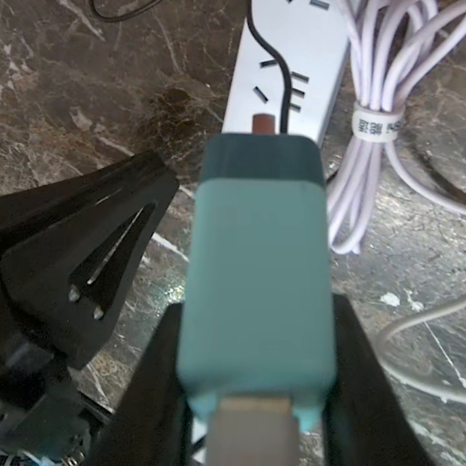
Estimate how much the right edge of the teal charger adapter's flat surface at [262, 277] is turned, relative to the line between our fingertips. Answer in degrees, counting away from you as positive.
-1
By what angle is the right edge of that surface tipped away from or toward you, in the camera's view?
0°
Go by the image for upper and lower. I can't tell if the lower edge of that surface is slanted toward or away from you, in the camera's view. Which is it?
toward
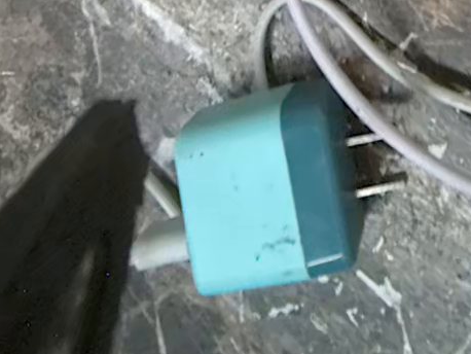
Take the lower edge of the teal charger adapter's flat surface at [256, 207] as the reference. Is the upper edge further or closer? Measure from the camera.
closer
